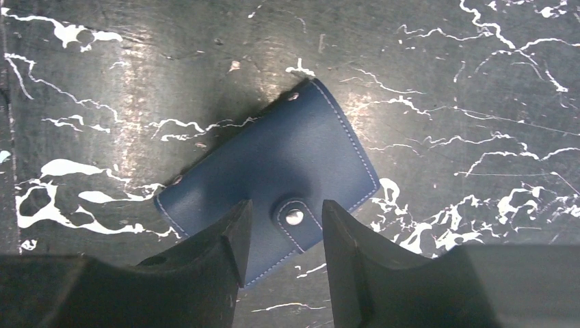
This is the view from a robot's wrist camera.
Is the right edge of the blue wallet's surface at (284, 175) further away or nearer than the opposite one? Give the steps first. Normal (right, down, forward): x=0.17, y=0.27, z=-0.95
Result: further away
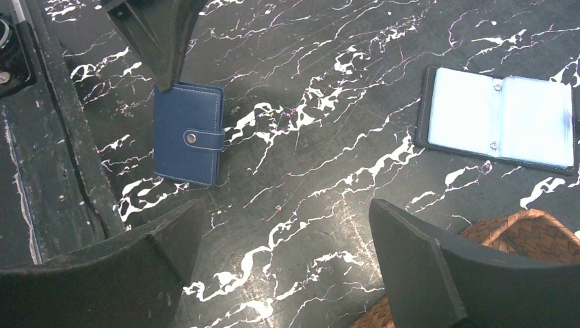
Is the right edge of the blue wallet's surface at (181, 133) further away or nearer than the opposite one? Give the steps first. Normal (right, down, forward): x=-0.21, y=0.38, z=-0.90
Result: nearer
